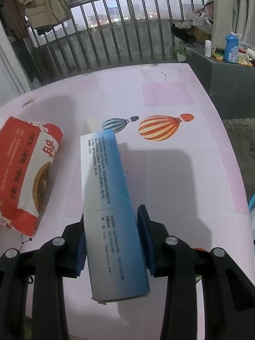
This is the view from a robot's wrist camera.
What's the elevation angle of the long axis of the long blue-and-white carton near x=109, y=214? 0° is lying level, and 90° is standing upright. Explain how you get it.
Ends: lower x=123, y=300; upper x=96, y=126
Axis, upper to lower (right, down, forward): [0.21, 0.76, -0.61]
Up: [-0.14, -0.57, -0.81]
Result: 2°
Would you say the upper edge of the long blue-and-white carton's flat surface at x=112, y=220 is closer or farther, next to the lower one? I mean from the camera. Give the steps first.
Normal (right, down, forward): [-0.10, -0.61, -0.79]
Result: farther
